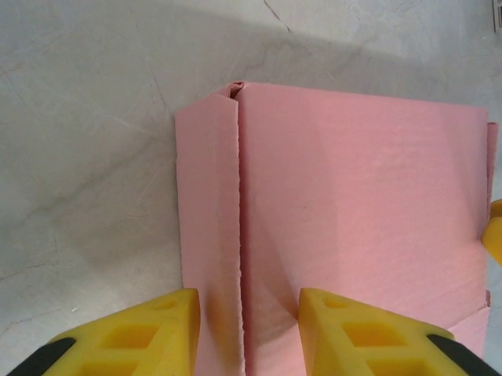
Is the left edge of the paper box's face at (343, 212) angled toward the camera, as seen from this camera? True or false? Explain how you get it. Normal (right, down, forward): [0.52, 0.06, -0.85]
Result: true
